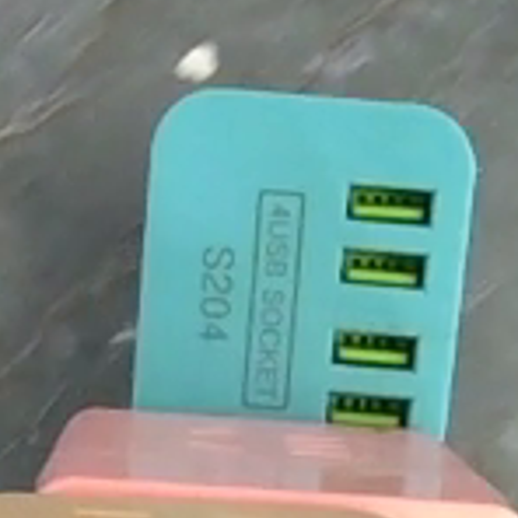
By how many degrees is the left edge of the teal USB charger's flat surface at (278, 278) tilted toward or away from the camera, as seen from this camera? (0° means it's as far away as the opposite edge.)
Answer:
toward the camera by 5°
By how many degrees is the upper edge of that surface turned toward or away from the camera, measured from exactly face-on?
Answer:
toward the camera by 2°
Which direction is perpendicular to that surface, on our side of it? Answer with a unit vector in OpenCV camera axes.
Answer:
[0.08, 0.03, -1.00]
